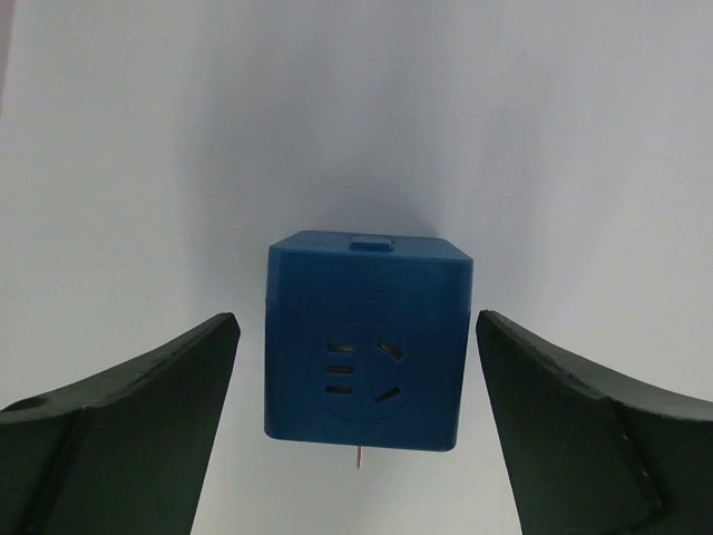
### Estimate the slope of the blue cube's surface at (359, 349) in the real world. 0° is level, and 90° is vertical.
5 deg.

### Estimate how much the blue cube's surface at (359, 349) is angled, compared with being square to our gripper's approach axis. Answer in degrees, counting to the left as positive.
3

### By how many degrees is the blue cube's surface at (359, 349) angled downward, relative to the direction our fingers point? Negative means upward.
-44

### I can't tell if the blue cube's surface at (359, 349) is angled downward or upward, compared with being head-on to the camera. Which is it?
Down.

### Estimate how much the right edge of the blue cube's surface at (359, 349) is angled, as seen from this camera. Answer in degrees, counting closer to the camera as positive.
3

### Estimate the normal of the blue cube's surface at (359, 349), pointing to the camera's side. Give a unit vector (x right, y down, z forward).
(-0.05, 0.10, -0.99)

